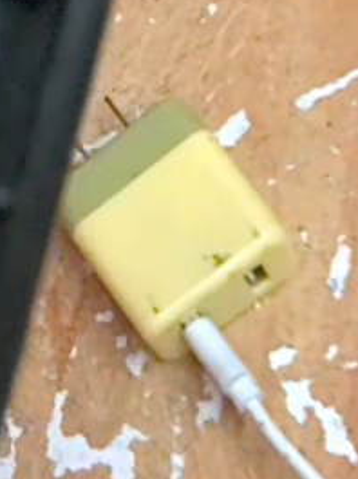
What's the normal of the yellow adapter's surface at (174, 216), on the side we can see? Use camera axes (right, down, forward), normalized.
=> [-0.22, -0.28, -0.93]
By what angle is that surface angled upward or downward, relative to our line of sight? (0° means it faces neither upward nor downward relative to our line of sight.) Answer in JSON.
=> {"direction": "up", "degrees": 18}
